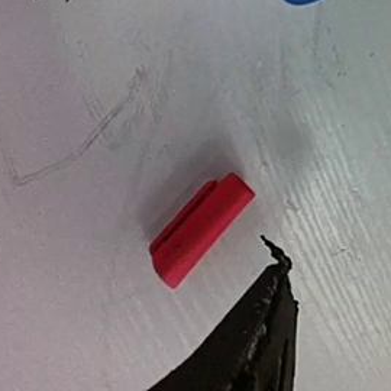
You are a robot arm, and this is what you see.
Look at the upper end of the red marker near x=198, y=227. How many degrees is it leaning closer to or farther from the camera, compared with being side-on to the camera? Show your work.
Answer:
Ends: upper x=242, y=181; lower x=154, y=273
Axis, lower to upper (right, down, forward): x=0.69, y=-0.71, z=-0.14
Result: Closer to the camera by 10°
